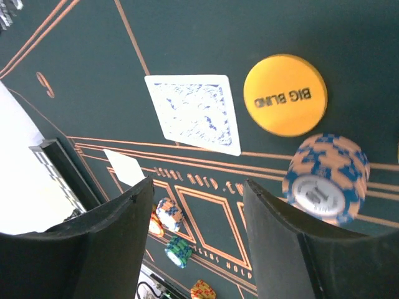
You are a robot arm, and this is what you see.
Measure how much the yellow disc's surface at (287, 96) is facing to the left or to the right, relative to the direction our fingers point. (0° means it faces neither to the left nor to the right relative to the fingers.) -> 40° to the left
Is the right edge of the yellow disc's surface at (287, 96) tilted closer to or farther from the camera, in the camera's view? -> closer to the camera
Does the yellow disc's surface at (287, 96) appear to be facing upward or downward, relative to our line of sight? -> downward
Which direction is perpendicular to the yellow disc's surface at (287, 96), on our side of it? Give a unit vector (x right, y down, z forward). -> x=-0.64, y=0.50, z=-0.59
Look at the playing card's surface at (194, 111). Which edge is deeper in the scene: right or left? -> the left edge
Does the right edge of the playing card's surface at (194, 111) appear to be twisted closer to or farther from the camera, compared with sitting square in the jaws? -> closer to the camera
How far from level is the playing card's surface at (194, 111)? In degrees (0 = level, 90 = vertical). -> 0°
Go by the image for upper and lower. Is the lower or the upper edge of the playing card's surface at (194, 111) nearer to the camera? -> the upper edge
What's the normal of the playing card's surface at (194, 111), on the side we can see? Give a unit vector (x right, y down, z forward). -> x=-0.63, y=0.52, z=-0.58
